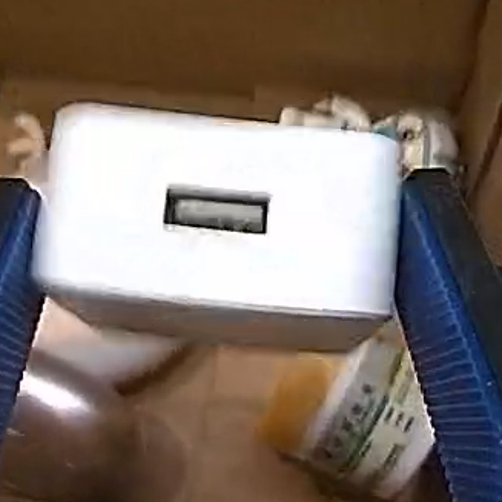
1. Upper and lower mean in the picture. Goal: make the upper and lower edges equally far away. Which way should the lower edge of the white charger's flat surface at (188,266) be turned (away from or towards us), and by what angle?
Turn it 4 degrees away from us.
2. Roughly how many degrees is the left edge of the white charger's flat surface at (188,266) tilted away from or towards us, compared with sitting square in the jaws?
0 degrees.
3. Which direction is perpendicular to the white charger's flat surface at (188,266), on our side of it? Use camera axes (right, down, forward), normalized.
x=0.04, y=-0.08, z=-1.00
